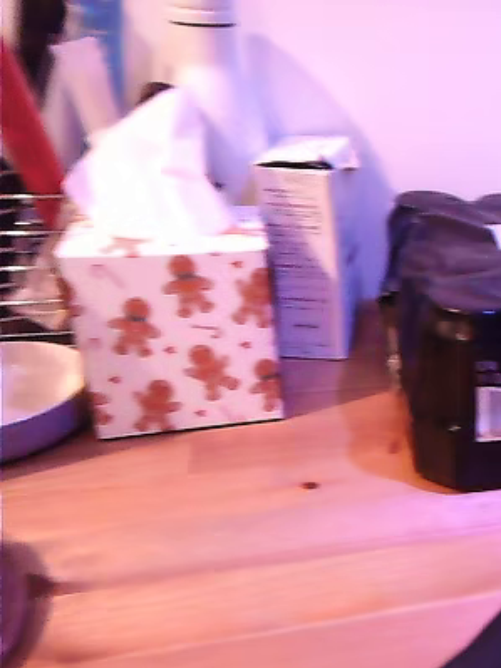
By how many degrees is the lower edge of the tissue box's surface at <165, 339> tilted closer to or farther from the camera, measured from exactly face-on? 25° farther.
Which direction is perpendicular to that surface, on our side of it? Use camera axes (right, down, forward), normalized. [0.03, 0.41, -0.91]
